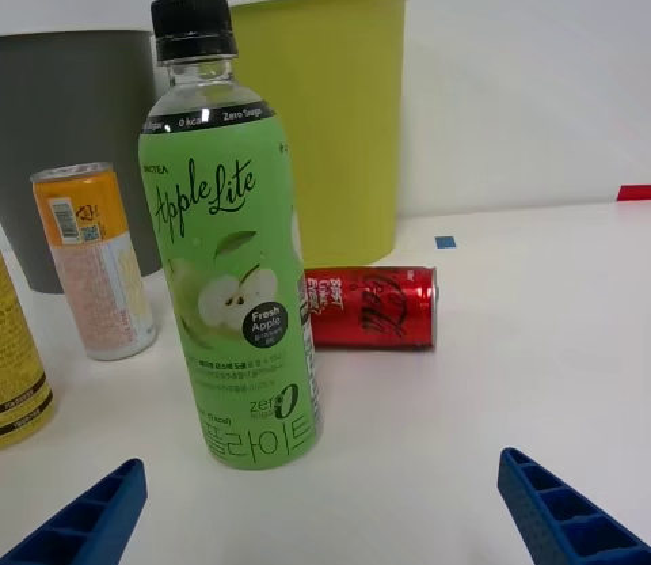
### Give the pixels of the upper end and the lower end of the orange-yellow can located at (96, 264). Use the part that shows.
(70, 166) and (121, 357)

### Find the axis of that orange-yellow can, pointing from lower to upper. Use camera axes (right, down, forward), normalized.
[-0.07, -0.92, -0.38]

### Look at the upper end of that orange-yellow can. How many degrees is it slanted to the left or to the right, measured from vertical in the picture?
15° left.

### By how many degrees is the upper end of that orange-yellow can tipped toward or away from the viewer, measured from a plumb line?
1° toward.

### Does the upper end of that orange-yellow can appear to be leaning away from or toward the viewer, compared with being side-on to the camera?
Toward.

